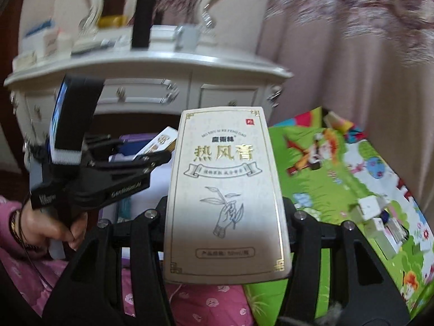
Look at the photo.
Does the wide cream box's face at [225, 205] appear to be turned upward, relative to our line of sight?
Yep.

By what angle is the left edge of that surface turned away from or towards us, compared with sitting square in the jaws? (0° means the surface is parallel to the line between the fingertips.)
Away by 2 degrees.

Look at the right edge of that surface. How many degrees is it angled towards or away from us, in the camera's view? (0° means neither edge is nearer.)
Towards by 2 degrees.

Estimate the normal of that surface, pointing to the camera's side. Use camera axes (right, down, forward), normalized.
(-0.08, -0.46, -0.89)

